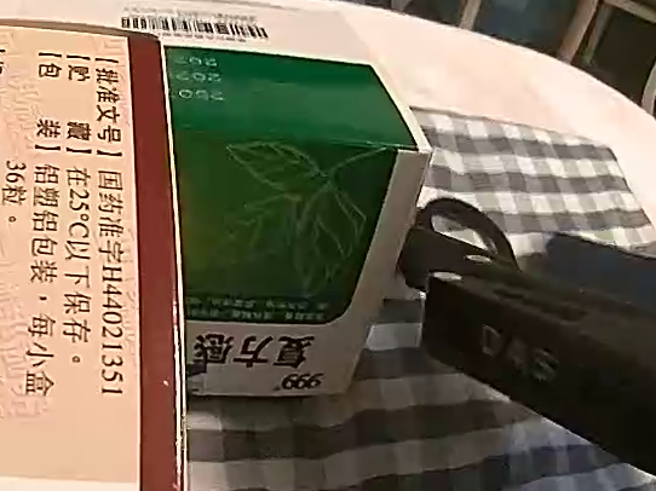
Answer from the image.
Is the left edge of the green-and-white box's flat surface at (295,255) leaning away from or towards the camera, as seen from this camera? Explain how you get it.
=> Normal (right, down, forward): x=0.30, y=0.62, z=-0.73
Result: Towards
